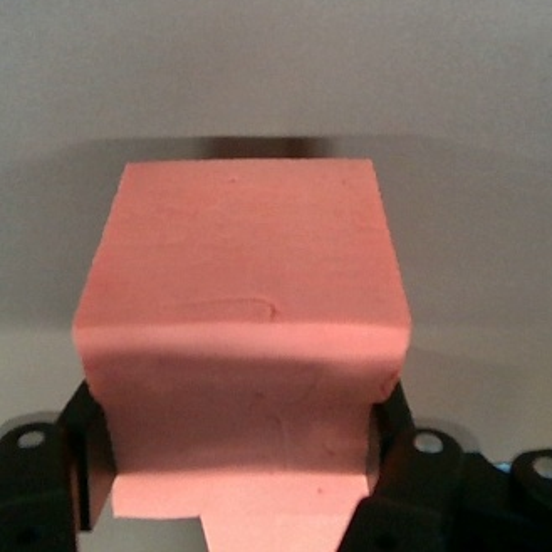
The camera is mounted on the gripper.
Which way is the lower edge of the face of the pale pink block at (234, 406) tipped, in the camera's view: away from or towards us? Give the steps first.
Normal (right, down, forward): [0.01, 0.62, -0.79]
Result: Away from us.
